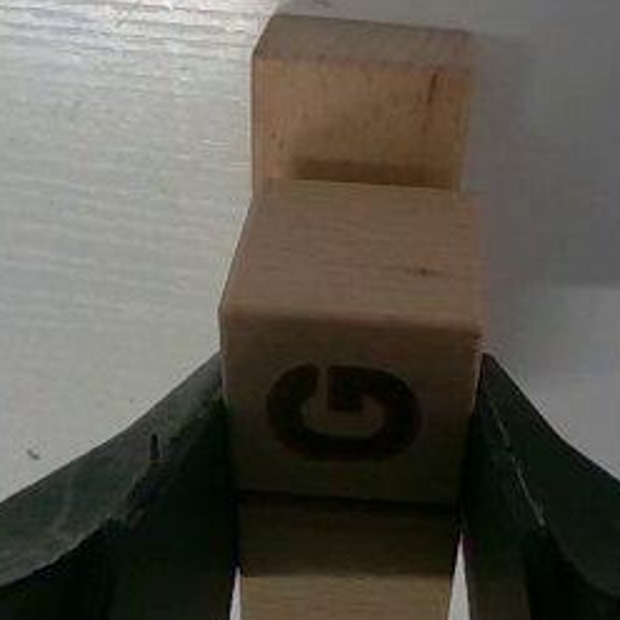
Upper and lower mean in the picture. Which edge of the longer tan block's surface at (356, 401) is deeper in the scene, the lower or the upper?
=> The lower edge
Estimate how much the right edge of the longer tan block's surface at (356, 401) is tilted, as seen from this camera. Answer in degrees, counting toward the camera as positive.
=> 6
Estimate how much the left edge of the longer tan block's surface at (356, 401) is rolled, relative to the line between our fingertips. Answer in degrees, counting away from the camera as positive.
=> 2
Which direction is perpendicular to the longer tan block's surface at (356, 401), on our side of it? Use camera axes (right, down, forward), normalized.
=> x=-0.12, y=0.58, z=-0.81
